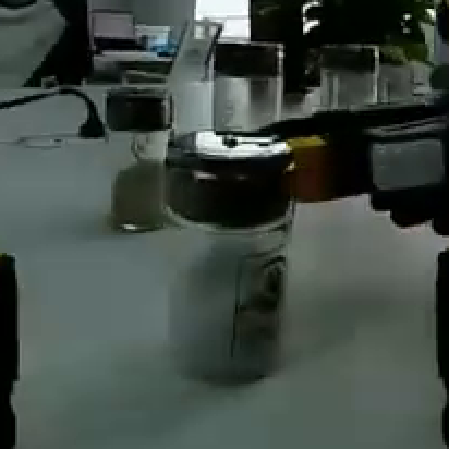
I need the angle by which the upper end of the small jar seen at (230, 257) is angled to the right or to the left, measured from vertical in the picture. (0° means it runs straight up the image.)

2 degrees left.

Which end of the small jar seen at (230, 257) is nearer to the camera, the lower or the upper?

Upper.

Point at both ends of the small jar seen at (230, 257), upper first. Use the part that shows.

(227, 131) and (233, 382)

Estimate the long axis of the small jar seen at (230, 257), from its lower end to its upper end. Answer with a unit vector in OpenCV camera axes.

x=-0.03, y=-0.93, z=-0.37

